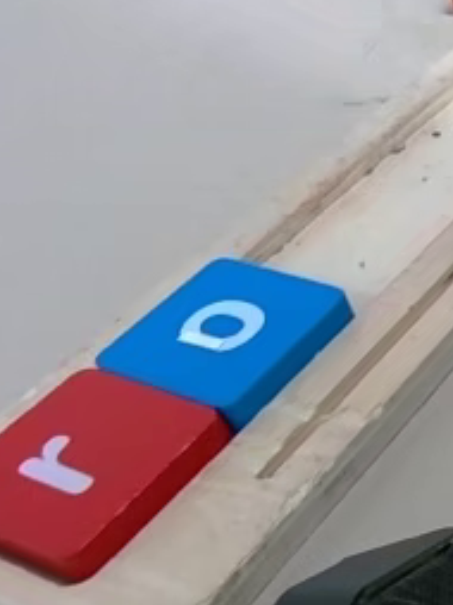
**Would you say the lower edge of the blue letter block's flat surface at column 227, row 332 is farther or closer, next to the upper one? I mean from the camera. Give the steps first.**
Normal (right, down, forward): (-0.35, -0.78, -0.53)
Result: closer

